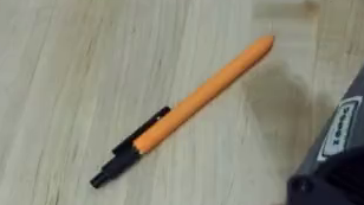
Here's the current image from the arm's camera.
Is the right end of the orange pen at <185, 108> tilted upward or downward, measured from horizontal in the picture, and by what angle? upward by 38 deg
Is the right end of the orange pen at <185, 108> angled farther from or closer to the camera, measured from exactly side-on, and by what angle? farther from the camera by 6 deg
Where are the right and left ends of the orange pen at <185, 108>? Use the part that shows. <274, 38> and <90, 183>
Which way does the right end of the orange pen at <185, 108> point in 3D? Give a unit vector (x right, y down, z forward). (0.78, -0.62, 0.10)
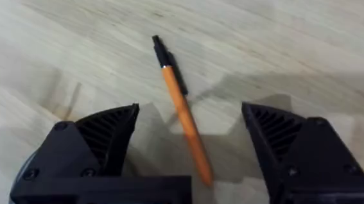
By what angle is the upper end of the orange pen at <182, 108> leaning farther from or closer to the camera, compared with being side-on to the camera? farther from the camera by 4 deg
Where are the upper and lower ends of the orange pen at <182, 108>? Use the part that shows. <155, 35> and <210, 185>
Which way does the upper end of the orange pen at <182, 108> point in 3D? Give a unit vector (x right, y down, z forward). (-0.34, -0.93, 0.09)
